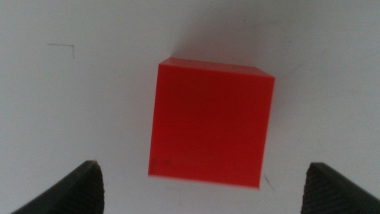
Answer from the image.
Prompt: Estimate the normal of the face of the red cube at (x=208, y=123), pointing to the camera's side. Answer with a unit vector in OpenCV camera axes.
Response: [0.03, 0.14, -0.99]

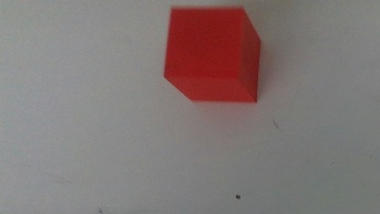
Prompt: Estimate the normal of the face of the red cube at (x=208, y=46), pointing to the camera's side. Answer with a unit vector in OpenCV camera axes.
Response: [-0.33, -0.33, -0.88]

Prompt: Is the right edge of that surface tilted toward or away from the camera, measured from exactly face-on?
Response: Toward.

